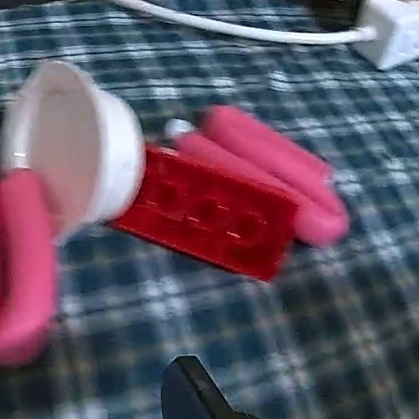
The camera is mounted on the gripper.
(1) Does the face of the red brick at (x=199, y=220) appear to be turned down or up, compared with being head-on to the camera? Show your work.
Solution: Normal (right, down, forward): (0.00, 0.29, -0.96)
Result: Down
